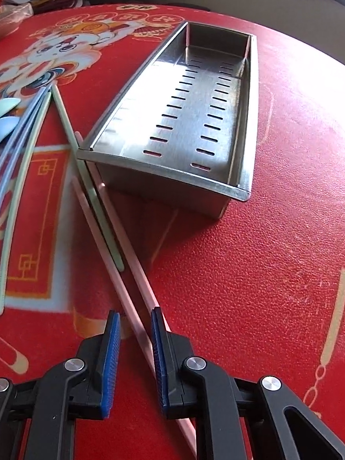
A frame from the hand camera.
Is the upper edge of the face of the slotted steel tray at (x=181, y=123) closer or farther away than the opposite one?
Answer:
farther away
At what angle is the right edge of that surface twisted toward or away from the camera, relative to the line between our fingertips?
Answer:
toward by 5°
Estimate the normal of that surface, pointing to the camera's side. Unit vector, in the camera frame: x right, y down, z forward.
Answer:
(0.07, -0.40, -0.91)
